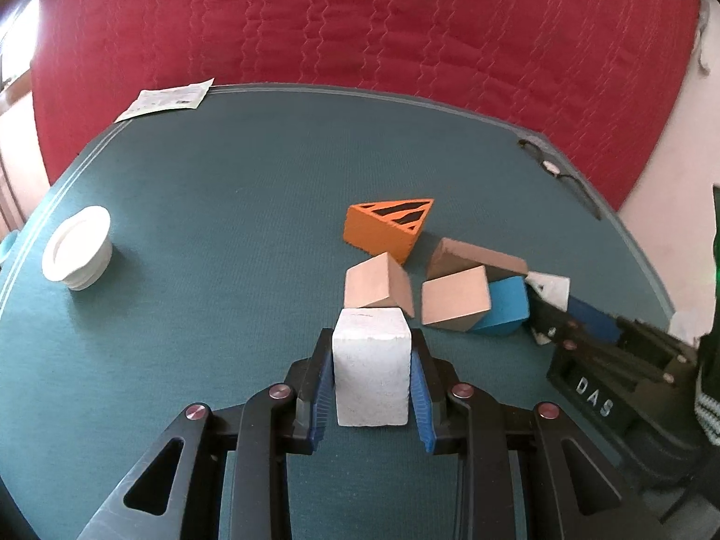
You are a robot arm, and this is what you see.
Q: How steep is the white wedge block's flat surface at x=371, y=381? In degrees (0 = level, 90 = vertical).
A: 41°
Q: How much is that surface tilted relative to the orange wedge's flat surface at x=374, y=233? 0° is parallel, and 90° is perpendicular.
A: 48°
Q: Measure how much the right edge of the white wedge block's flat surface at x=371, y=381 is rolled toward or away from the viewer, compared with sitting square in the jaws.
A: away by 1°
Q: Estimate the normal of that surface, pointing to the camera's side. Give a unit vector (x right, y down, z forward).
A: [-0.03, 0.03, -1.00]
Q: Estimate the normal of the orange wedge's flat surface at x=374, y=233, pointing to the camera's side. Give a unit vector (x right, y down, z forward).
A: [-0.46, 0.62, -0.63]
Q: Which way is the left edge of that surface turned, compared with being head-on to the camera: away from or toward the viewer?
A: away
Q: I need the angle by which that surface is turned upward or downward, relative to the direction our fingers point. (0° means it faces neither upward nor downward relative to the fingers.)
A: down by 27°
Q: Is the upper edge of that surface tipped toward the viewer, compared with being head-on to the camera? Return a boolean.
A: true
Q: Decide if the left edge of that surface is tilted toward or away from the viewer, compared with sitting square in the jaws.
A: away
